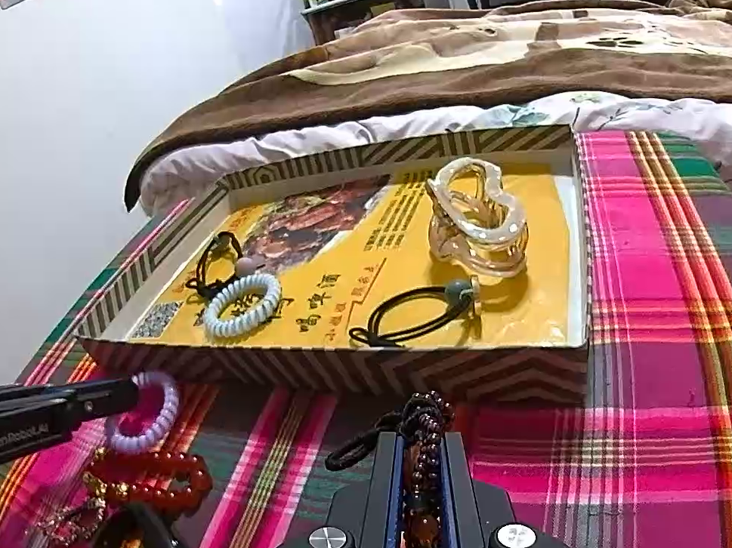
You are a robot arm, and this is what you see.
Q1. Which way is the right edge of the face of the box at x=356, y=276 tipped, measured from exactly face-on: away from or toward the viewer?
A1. toward the viewer

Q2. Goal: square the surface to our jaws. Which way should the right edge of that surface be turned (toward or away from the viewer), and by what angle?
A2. turn it away from the viewer by 13 degrees

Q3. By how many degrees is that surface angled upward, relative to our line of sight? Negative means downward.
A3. 55

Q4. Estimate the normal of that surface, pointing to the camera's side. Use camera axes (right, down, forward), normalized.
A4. (-0.29, -0.78, -0.55)

